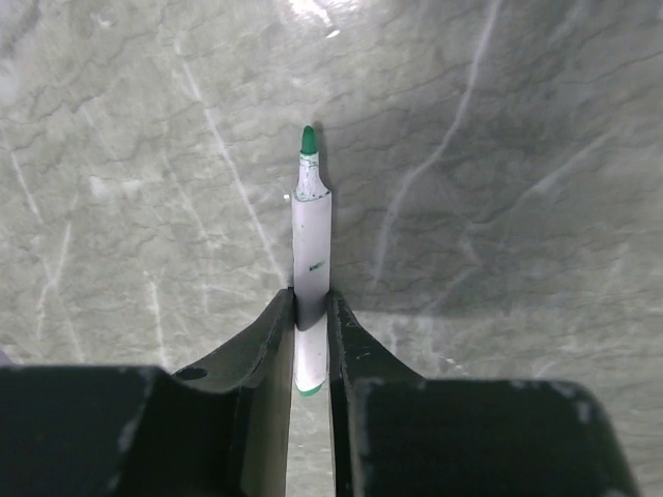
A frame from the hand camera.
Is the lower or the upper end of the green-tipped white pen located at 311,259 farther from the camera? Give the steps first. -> Ends: lower 312,394; upper 311,125
Axis, upper to lower (right, down, forward): (-0.02, 0.86, 0.52)
Result: Lower
